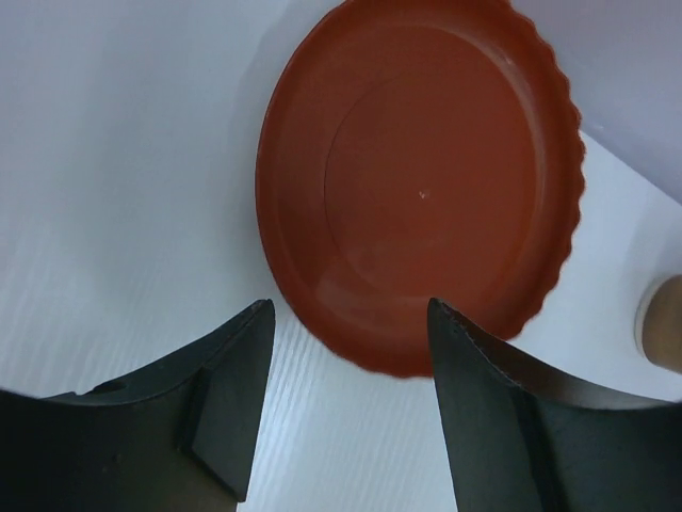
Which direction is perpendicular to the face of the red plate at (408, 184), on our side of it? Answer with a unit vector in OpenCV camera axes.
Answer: x=0.42, y=0.15, z=-0.89
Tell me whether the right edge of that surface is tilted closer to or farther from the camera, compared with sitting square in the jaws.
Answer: farther
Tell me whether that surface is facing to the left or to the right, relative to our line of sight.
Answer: right
